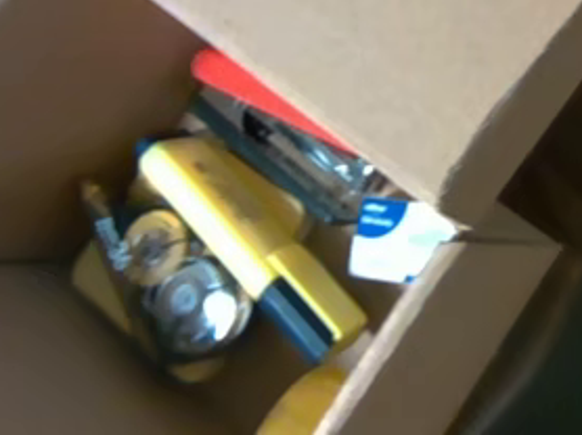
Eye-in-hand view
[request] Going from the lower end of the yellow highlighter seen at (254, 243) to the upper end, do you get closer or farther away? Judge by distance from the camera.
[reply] farther away
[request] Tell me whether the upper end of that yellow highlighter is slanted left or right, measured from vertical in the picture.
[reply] left
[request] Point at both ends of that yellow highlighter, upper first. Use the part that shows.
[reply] (163, 132) and (342, 349)
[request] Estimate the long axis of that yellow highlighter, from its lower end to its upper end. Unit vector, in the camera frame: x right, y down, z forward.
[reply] (-0.56, -0.69, 0.46)
